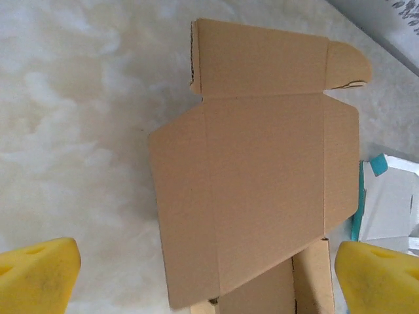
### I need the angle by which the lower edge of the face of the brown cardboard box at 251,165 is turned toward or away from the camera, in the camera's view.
away by 8°

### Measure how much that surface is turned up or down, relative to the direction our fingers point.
up by 21°

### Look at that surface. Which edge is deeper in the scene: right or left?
right

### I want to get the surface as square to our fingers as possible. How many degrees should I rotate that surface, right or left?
turn it left by 35°

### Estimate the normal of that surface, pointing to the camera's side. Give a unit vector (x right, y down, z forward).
[0.56, 0.07, -0.83]

